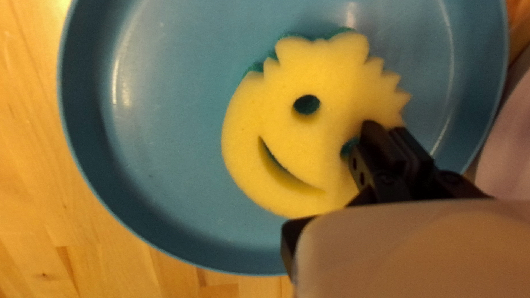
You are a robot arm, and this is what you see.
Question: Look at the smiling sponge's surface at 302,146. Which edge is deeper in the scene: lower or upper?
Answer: The lower edge

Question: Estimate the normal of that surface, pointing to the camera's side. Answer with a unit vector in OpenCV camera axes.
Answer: x=-0.06, y=0.35, z=-0.93

